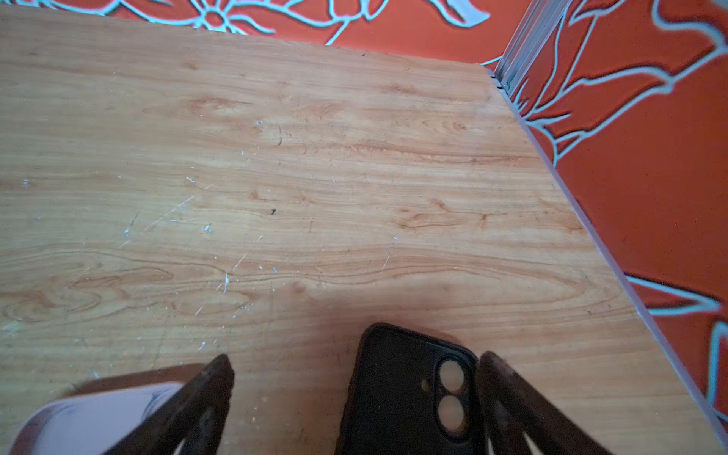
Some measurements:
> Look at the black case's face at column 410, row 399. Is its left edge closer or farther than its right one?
closer
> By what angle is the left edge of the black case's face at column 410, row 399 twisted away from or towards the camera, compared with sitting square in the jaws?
towards by 9 deg
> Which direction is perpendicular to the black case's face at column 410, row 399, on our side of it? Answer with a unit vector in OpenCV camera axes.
[0.18, -0.56, -0.81]
